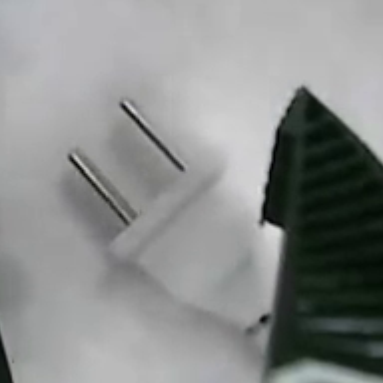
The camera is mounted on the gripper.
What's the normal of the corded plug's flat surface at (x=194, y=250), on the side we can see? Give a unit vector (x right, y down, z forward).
[-0.11, 0.14, -0.98]
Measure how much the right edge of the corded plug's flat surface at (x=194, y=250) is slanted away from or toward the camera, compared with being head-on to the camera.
Toward the camera by 7°.
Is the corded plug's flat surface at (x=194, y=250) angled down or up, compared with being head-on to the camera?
Down.
